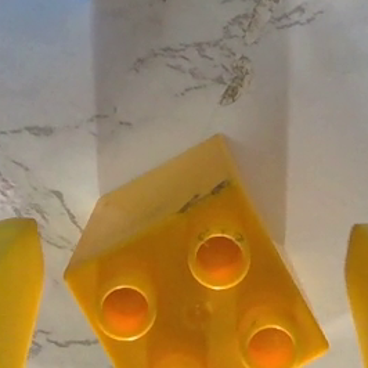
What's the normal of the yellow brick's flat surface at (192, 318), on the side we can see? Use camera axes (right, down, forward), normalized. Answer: x=-0.04, y=0.26, z=-0.96
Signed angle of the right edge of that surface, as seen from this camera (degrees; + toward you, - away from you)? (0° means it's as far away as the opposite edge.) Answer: 2
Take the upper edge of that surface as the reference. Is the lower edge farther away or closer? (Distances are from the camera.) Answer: Farther away.
